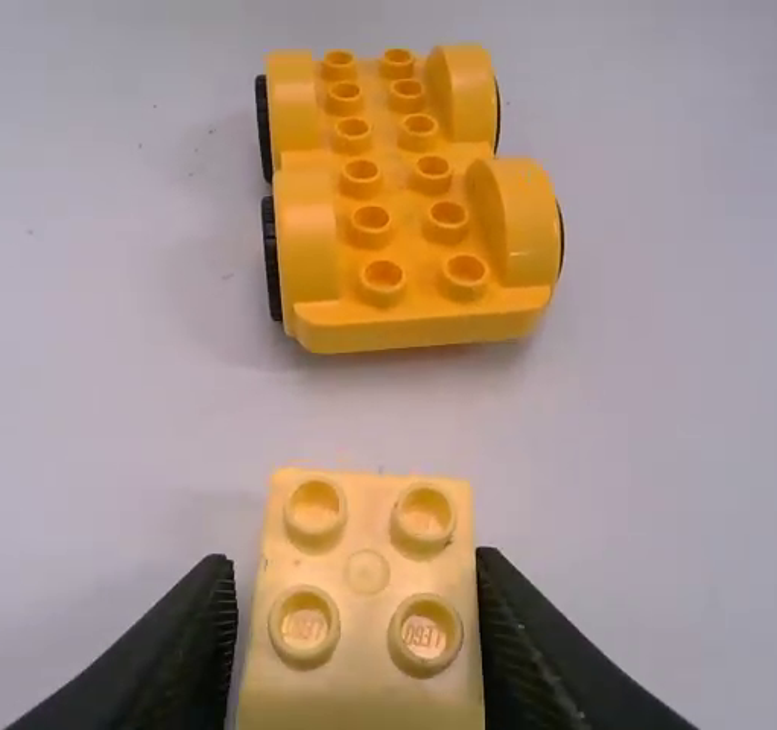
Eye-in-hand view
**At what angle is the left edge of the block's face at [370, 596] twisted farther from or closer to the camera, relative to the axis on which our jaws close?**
closer to the camera by 1 degree

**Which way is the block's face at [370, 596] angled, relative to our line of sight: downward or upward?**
upward

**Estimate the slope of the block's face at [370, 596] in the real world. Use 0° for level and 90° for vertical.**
1 degree

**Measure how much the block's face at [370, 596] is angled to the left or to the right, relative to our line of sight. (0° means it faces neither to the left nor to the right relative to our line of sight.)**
to the right by 3 degrees

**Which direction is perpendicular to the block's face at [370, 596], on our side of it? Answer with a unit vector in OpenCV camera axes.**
(0.07, -0.57, -0.82)

